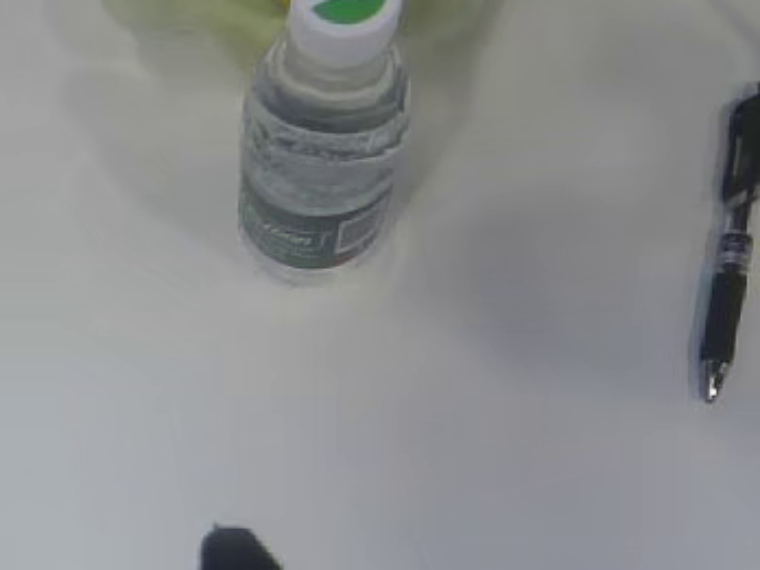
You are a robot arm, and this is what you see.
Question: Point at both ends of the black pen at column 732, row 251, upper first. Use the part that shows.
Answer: column 752, row 94 and column 713, row 403

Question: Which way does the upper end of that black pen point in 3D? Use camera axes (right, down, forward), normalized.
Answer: [0.20, -0.90, 0.40]

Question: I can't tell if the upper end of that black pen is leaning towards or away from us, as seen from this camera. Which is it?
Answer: Away from us.

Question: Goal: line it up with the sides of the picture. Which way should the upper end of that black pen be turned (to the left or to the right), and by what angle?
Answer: Turn it to the left by 7 degrees.

